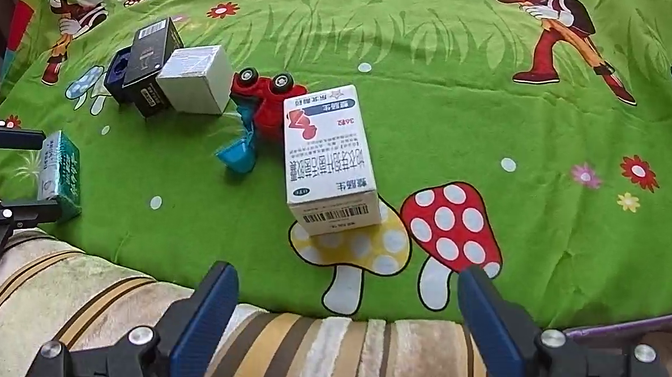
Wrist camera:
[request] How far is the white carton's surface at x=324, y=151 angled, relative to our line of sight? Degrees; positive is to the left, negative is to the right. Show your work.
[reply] Normal (right, down, forward): (-0.17, -0.46, -0.87)
Result: 14
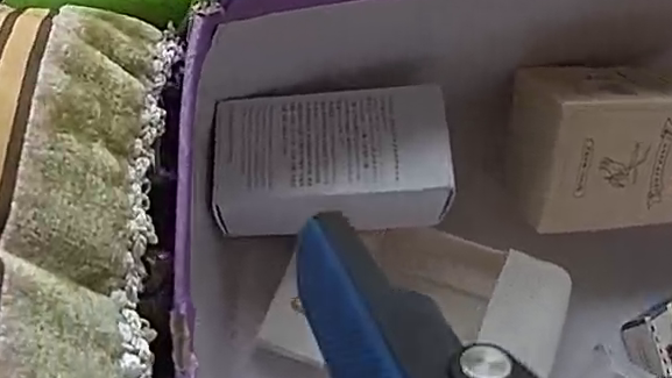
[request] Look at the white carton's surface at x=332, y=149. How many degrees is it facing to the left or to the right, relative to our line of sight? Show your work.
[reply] Normal (right, down, forward): (0.01, -0.34, -0.94)
Result: 0 degrees
